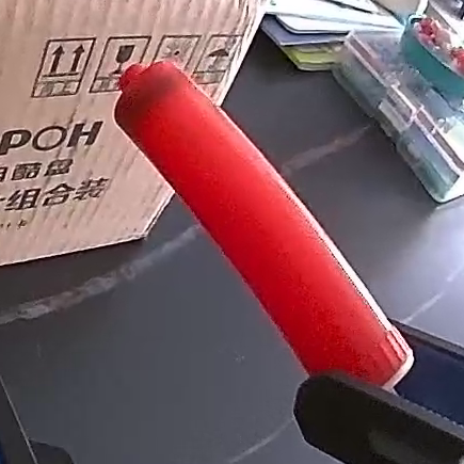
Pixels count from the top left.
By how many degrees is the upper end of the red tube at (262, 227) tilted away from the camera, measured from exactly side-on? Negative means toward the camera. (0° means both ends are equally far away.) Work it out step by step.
Ends: upper (127, 69); lower (378, 397)
Axis, lower to upper (right, down, forward): [-0.62, -0.76, 0.17]
Result: 9
